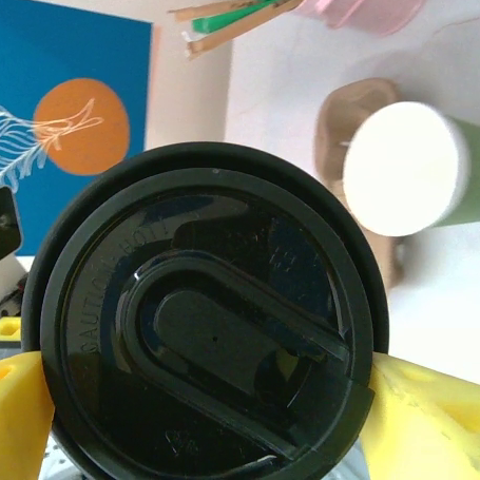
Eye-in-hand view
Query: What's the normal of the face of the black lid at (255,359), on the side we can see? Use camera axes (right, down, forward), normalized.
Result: [0.00, -0.12, -0.99]
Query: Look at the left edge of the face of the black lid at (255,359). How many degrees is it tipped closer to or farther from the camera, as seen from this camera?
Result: Closer by 2 degrees
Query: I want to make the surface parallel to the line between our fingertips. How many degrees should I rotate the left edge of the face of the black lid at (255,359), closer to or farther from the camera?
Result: Turn it closer to the camera by 5 degrees
